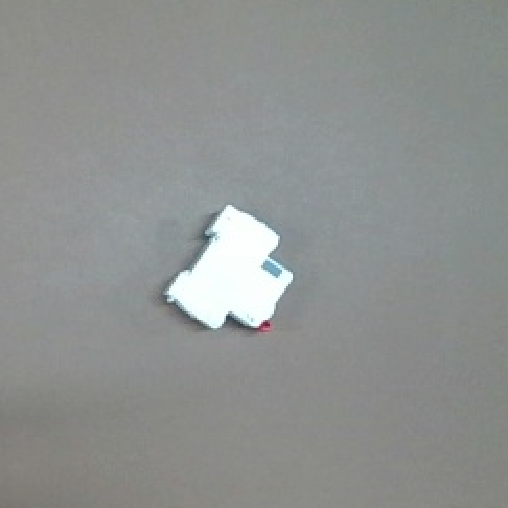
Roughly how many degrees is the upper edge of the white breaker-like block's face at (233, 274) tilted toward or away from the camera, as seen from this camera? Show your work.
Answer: Normal (right, down, forward): x=0.20, y=-0.05, z=-0.98
Result: away by 2 degrees
